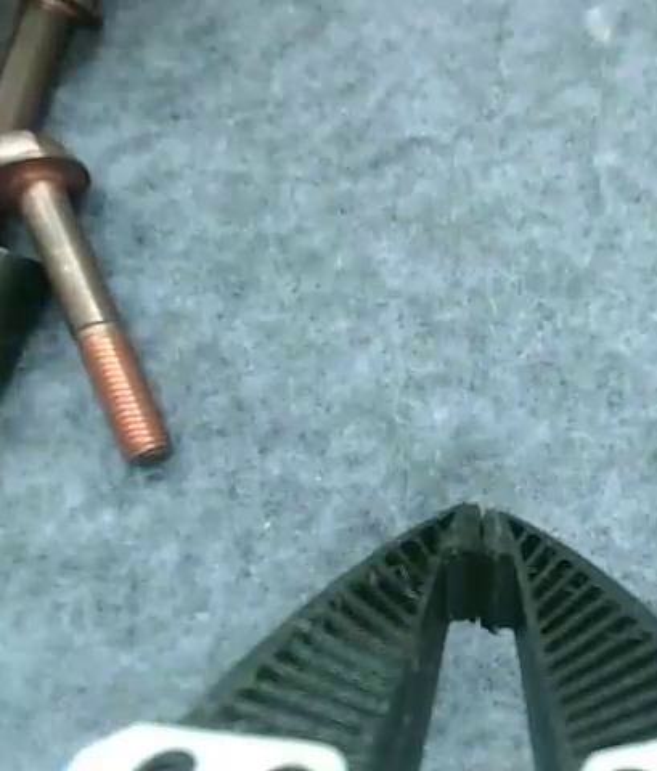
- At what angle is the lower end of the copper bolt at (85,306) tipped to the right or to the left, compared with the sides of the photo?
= right by 23°
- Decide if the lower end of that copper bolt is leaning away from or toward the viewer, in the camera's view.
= toward
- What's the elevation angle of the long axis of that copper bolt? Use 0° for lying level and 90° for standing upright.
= 3°
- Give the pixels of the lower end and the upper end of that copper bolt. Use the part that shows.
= (152,461) and (14,132)
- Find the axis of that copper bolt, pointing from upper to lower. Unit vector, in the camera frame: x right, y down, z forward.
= [0.40, 0.88, -0.27]
